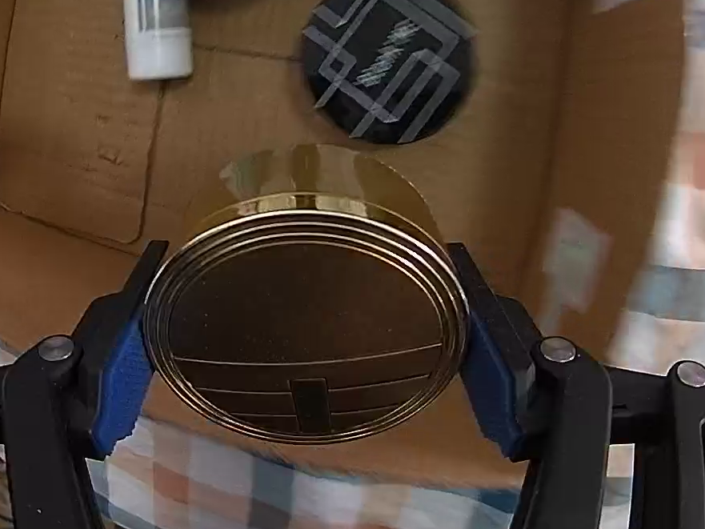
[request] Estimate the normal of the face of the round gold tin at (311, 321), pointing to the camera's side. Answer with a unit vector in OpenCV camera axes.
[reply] x=0.05, y=0.50, z=-0.87
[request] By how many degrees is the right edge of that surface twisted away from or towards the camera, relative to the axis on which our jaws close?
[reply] 2 degrees towards.
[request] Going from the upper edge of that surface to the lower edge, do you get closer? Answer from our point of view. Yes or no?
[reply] No.
